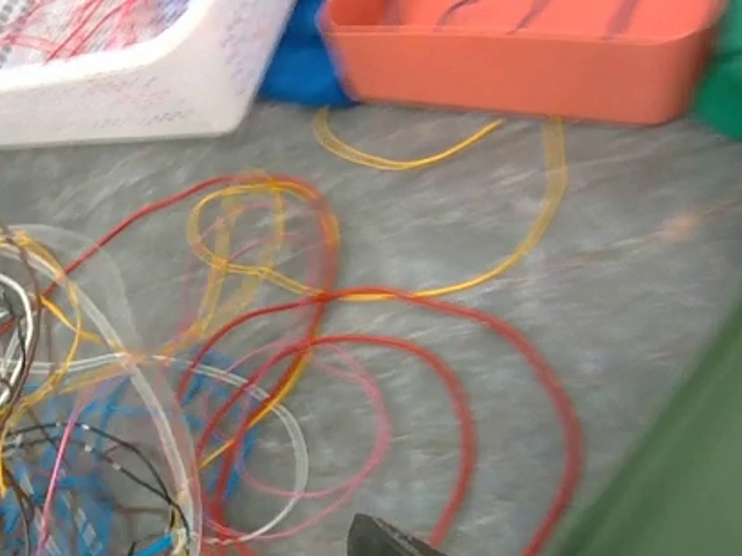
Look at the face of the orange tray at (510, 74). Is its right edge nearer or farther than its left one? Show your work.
Normal (right, down, forward): x=-0.38, y=0.86, z=-0.35
Result: nearer

